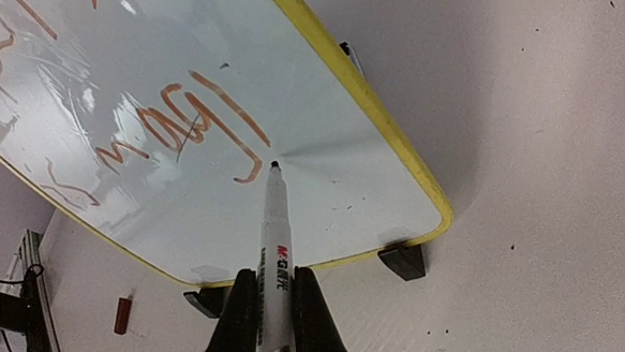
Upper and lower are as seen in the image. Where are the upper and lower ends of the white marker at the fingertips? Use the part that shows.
column 276, row 161 and column 274, row 351

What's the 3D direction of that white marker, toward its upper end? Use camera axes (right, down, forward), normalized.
(-0.08, -0.55, 0.83)

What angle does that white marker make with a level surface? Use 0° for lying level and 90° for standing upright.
25°

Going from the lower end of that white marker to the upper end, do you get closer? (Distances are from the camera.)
no

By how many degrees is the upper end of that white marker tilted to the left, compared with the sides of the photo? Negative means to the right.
-1

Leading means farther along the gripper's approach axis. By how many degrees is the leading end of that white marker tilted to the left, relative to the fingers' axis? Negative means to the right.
0

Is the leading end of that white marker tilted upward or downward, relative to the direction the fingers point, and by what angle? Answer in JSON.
{"direction": "down", "degrees": 5}

